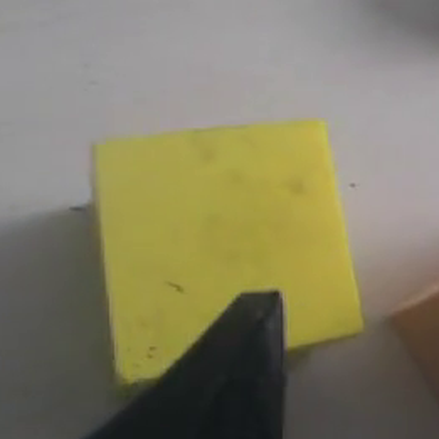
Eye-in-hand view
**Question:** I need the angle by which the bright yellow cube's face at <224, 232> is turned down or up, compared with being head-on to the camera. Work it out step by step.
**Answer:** Normal (right, down, forward): (0.12, -0.25, -0.96)
Result: 14° up

